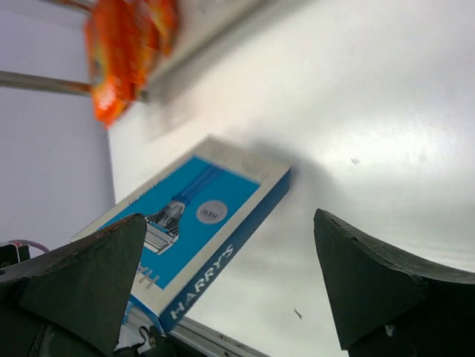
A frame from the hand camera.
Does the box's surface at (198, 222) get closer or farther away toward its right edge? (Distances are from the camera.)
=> Closer.
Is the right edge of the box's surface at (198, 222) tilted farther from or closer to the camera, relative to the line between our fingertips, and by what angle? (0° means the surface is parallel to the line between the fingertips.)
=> 7 degrees closer.
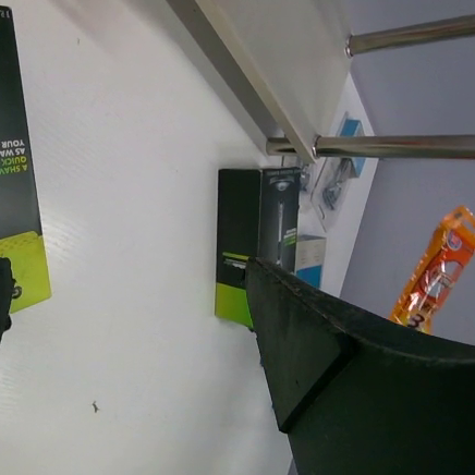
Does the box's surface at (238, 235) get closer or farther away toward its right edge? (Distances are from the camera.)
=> Closer.
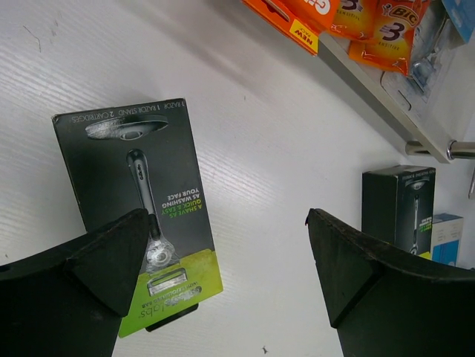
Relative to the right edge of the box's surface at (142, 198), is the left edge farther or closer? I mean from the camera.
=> Closer.
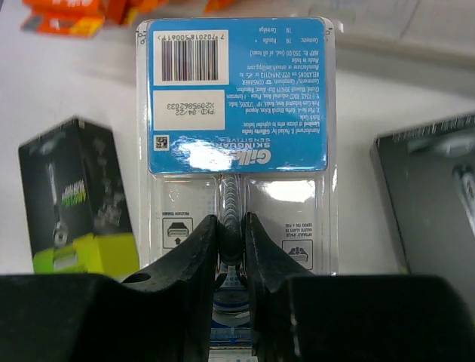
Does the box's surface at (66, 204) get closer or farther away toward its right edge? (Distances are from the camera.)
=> Closer.
